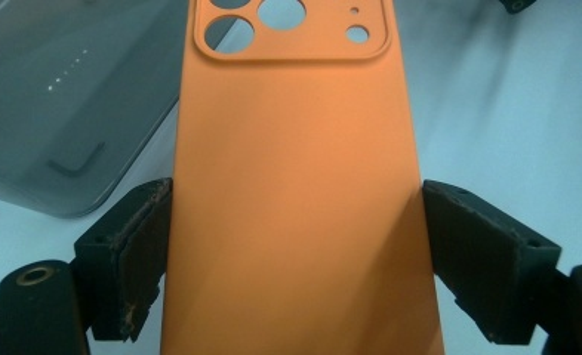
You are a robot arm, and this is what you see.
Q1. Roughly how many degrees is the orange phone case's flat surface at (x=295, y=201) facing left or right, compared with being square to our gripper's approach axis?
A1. 0 degrees

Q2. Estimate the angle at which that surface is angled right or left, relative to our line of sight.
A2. 5 degrees right

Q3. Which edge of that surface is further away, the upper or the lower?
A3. upper

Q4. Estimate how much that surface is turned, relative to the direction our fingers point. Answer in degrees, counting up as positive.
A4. 33

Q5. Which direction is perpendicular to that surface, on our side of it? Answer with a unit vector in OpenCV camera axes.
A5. (0.07, -0.27, -0.96)

